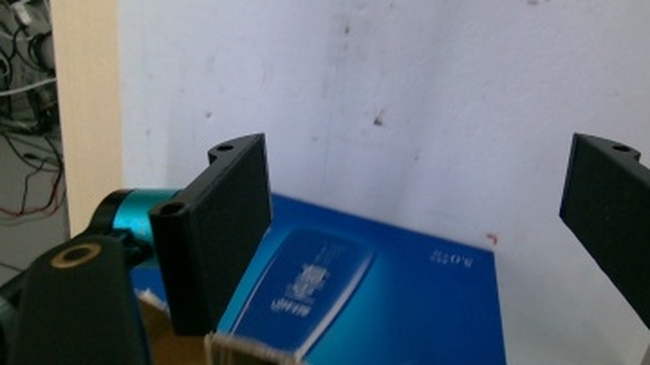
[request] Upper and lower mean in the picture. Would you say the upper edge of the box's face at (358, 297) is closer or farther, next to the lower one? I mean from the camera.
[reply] farther
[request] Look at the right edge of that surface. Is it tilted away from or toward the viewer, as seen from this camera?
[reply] away from the viewer
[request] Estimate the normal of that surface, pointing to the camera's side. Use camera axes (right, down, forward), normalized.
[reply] (0.16, -0.90, -0.40)
